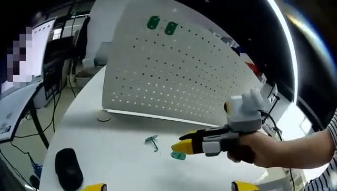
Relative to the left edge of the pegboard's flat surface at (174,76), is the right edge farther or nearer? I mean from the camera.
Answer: Farther.
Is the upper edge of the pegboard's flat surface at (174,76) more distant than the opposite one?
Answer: No.
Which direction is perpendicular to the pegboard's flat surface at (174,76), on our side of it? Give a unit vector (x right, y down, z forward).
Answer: (0.27, 0.45, -0.85)
